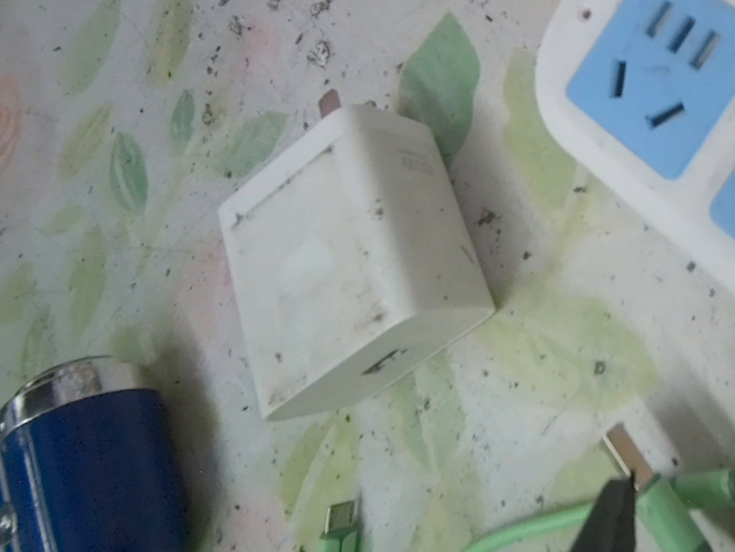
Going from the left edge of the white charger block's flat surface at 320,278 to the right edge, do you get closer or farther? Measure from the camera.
Closer.
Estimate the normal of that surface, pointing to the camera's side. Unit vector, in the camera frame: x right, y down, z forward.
x=-0.74, y=-0.05, z=-0.67
